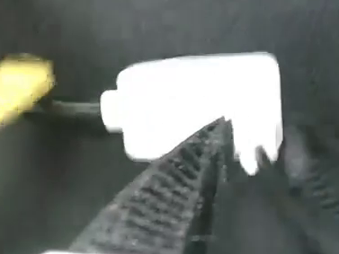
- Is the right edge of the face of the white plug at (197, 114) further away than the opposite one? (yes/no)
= no
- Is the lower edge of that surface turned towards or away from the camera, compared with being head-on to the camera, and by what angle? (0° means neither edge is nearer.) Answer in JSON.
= {"direction": "away", "degrees": 6}
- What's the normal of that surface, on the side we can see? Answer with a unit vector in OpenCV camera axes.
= (-0.39, 0.12, -0.91)
